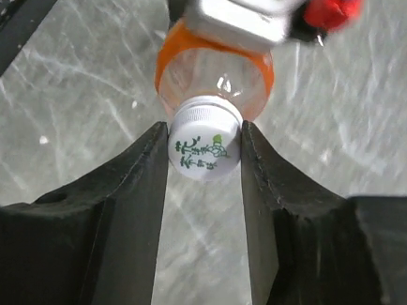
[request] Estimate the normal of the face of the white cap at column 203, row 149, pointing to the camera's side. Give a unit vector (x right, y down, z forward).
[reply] x=-0.01, y=0.62, z=-0.79
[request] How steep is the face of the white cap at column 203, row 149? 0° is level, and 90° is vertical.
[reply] 28 degrees
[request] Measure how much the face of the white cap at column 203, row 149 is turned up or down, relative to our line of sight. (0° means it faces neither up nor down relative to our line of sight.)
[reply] 38 degrees down
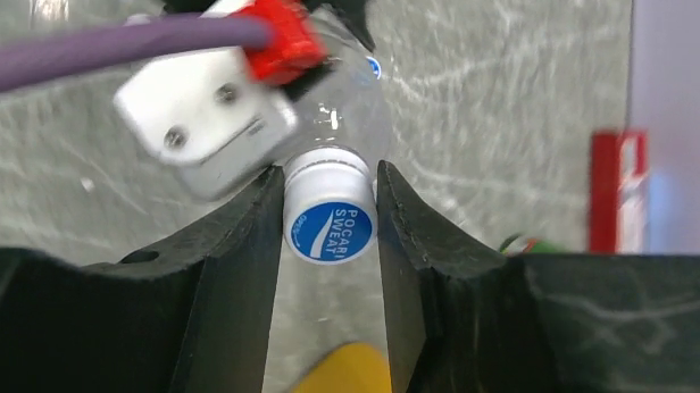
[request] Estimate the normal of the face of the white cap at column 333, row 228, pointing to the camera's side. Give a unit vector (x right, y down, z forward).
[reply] x=0.17, y=0.59, z=-0.79
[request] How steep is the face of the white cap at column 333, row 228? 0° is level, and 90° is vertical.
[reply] 23 degrees
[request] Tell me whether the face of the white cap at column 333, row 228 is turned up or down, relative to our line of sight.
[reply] Down
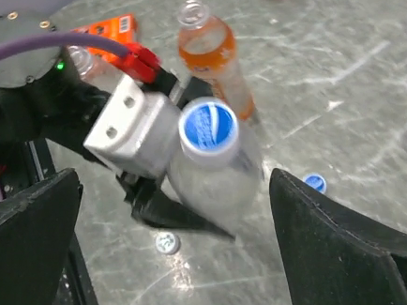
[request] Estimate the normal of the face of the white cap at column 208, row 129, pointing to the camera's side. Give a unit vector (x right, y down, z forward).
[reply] x=-0.01, y=-0.25, z=-0.97
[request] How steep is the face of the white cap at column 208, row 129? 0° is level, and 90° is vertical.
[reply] 16 degrees
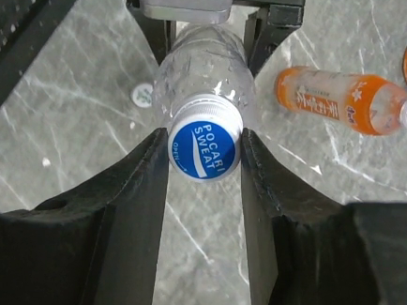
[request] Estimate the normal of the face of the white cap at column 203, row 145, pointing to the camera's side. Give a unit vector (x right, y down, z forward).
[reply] x=-0.04, y=0.34, z=-0.94
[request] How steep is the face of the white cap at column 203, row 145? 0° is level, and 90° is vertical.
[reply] 22 degrees
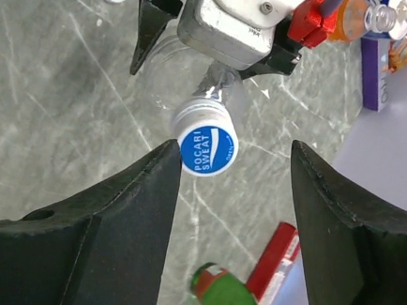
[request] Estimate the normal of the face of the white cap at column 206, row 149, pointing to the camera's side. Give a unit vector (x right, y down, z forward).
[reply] x=0.17, y=0.46, z=-0.87
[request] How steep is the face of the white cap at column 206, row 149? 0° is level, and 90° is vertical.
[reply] 25 degrees
